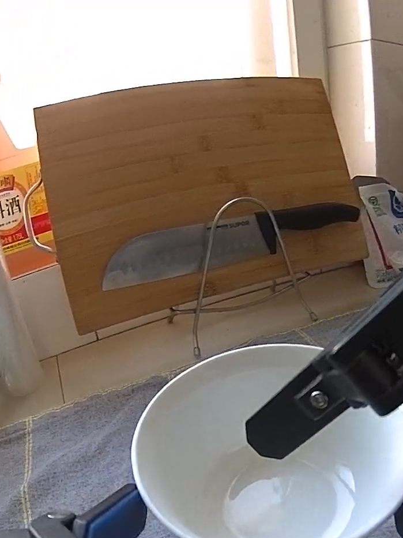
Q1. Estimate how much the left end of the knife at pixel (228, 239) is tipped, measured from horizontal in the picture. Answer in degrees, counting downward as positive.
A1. 15

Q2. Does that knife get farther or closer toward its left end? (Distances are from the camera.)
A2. Closer.

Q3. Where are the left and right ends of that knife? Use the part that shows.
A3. (99, 279) and (360, 208)

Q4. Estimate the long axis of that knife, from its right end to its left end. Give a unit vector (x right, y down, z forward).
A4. x=-0.93, y=0.28, z=-0.22

